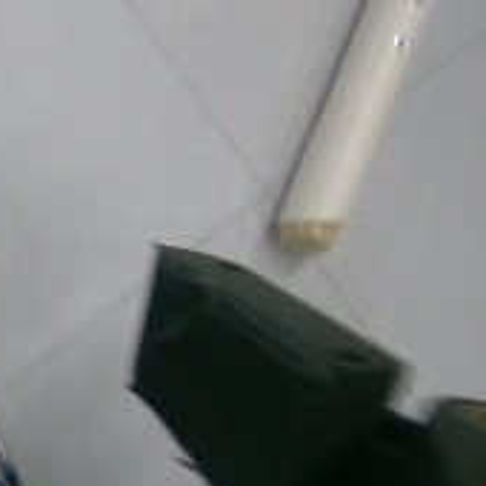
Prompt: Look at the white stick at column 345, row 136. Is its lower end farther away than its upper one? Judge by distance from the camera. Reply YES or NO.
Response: NO

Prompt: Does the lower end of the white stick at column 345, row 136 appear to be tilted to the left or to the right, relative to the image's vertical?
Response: to the left

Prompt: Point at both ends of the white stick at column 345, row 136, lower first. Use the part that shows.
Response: column 296, row 250 and column 406, row 0

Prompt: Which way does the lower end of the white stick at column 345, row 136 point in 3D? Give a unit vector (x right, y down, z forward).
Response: [-0.30, 0.83, -0.48]

